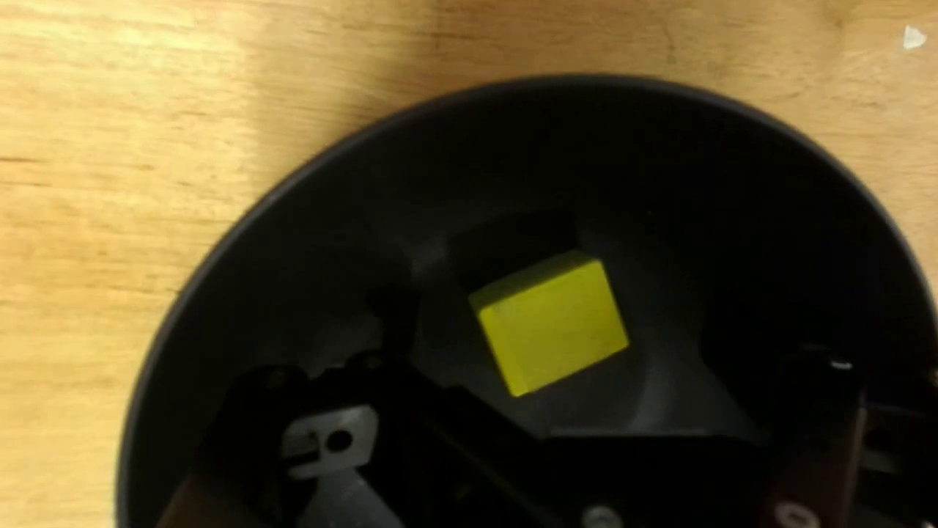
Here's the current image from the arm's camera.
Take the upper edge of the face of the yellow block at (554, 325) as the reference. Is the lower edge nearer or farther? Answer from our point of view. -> Farther.
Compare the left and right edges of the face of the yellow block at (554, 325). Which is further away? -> The right edge.
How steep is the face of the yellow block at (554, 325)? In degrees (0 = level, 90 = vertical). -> 3 degrees.
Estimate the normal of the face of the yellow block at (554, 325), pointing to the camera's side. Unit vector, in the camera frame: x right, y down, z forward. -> (0.15, 0.20, -0.97)
